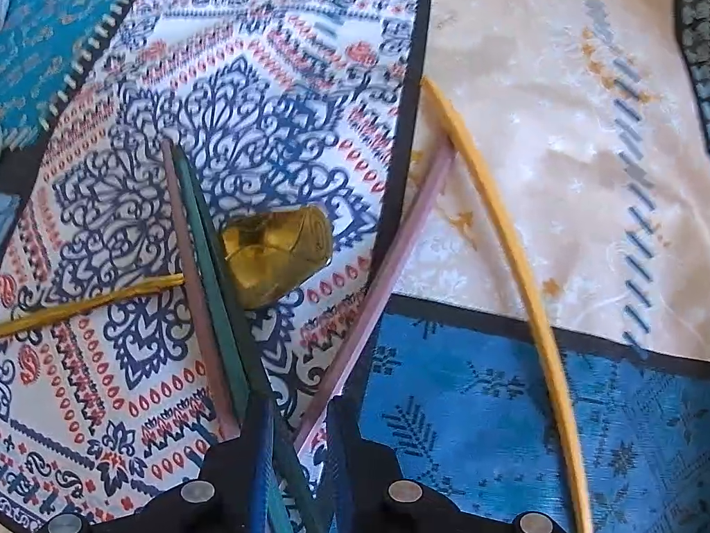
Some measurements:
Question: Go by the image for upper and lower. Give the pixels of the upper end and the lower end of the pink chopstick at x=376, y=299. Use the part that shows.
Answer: x=451, y=143 and x=293, y=451

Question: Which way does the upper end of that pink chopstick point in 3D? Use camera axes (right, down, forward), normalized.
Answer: [0.45, -0.85, 0.26]

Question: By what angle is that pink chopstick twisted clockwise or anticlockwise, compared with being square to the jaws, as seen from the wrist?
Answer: Clockwise by 31°.

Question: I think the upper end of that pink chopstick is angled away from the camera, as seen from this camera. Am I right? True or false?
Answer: True.

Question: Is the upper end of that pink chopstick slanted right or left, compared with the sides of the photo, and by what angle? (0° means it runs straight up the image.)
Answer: Right by 27°.

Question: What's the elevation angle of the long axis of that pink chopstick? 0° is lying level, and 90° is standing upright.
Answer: 0°.

